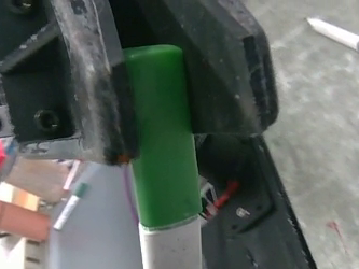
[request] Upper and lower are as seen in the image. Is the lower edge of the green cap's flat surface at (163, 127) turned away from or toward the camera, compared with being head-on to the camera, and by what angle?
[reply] 26 degrees away
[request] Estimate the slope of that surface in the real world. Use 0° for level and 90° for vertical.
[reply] 82 degrees
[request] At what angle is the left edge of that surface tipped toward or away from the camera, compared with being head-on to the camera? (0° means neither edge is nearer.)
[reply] 8 degrees toward
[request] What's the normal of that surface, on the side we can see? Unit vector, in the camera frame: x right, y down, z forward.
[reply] (0.15, 0.45, -0.88)
